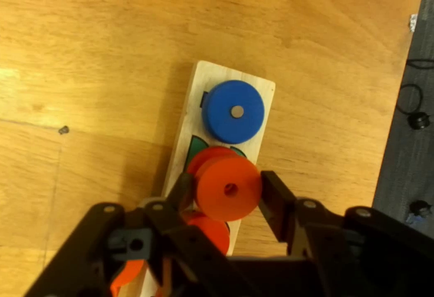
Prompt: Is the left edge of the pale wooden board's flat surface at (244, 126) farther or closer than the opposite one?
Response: Closer.

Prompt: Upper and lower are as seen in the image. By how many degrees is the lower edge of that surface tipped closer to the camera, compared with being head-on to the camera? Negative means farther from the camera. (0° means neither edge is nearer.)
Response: -4

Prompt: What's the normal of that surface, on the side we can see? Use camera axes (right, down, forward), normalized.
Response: [0.30, 0.13, -0.95]

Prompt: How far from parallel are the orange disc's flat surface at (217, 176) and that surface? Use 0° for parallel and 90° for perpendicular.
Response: 6 degrees.

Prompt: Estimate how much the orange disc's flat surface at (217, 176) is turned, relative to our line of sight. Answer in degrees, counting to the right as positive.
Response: 12

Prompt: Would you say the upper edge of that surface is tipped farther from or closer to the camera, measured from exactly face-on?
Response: Closer.

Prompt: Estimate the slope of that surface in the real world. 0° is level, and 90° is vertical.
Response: 9 degrees.

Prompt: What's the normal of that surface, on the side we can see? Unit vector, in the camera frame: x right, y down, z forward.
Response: [0.20, 0.15, -0.97]

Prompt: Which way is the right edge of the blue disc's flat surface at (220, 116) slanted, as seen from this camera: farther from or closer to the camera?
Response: Farther.

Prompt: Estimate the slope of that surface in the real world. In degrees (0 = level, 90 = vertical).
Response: 3 degrees.

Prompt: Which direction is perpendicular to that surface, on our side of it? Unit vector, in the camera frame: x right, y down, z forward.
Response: [0.30, 0.13, -0.95]

